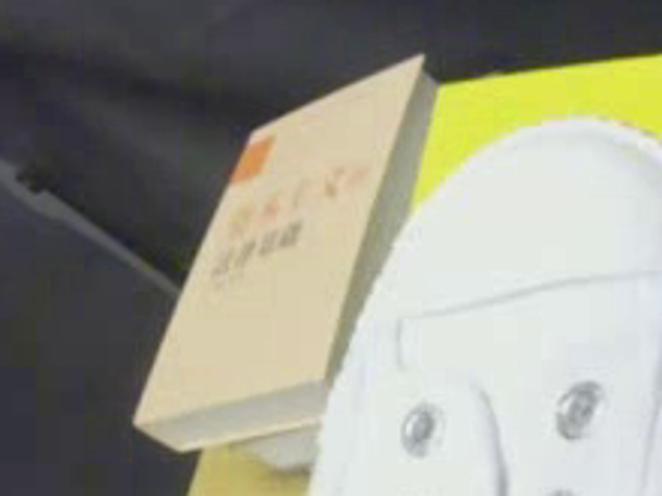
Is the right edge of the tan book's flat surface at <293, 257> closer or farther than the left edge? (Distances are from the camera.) Closer.
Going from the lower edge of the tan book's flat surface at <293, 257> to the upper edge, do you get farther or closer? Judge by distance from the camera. Farther.
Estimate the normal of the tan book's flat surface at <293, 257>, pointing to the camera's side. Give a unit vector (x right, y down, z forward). (-0.64, -0.58, -0.50)
